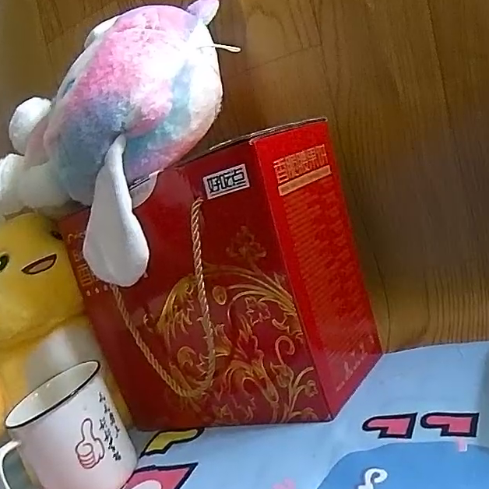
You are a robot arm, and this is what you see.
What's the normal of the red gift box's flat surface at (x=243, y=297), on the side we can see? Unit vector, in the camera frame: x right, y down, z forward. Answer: (-0.54, 0.29, -0.79)
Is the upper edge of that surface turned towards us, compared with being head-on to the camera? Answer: yep
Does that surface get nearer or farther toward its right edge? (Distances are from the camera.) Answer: nearer
